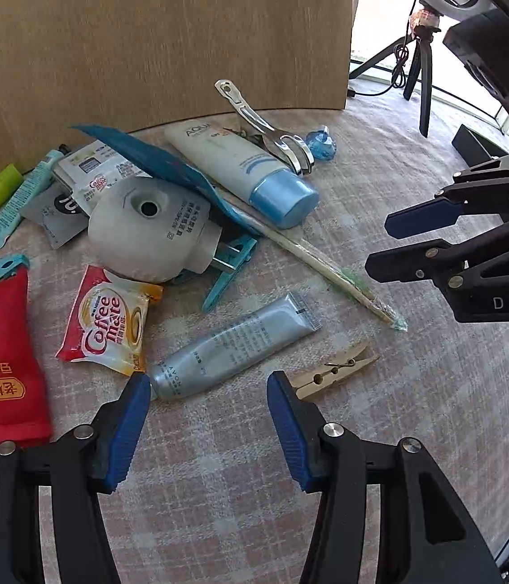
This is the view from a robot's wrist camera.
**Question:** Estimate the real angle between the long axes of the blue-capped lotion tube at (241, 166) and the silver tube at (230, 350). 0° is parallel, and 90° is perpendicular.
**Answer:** 80 degrees.

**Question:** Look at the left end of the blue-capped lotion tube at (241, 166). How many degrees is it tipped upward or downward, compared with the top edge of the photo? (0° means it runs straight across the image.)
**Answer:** 34 degrees upward.

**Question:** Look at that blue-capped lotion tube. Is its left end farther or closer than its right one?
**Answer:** Farther.

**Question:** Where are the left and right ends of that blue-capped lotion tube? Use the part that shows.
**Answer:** (169, 123) and (308, 216)

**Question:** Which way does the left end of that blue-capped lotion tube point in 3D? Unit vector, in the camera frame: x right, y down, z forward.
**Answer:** x=-0.68, y=-0.69, z=0.26

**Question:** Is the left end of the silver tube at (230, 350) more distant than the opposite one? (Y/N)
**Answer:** N

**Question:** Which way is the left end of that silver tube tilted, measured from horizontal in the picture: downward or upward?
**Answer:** Downward.

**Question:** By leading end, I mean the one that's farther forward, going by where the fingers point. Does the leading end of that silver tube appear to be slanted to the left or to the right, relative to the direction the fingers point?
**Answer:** To the right.

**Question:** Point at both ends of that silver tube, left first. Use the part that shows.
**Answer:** (149, 392) and (310, 305)

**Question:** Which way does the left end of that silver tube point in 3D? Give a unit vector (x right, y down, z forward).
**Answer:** x=-0.83, y=0.41, z=-0.39

